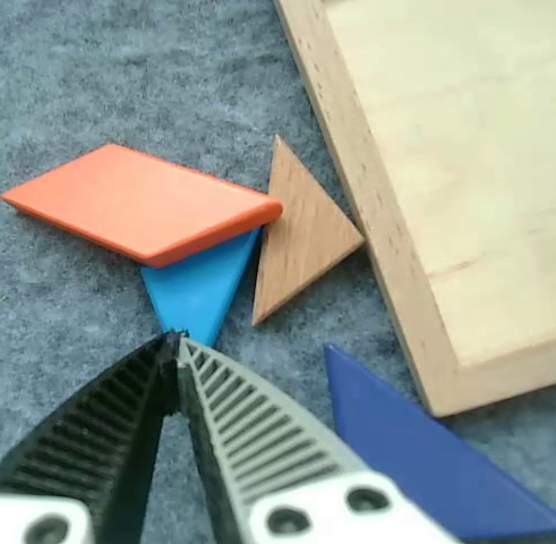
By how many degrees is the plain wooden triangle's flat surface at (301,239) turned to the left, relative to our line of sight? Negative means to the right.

0

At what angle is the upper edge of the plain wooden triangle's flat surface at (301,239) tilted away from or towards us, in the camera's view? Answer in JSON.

{"direction": "away", "degrees": 8}

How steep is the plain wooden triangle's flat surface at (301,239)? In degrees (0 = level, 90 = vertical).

1°.

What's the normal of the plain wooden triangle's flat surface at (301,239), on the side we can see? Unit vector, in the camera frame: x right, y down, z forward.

x=-0.04, y=-0.07, z=-1.00

